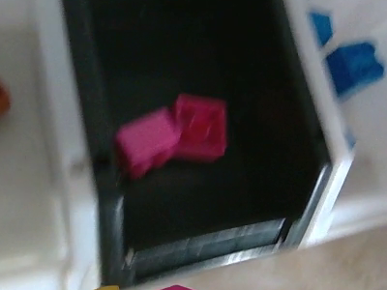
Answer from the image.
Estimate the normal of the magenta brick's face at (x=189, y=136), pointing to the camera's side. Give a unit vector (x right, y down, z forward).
(0.31, -0.23, -0.92)

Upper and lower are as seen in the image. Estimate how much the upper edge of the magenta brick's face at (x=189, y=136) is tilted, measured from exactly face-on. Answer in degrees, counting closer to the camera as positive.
-15

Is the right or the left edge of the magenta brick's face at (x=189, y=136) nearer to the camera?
Left

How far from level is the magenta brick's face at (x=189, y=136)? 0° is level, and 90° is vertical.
5 deg

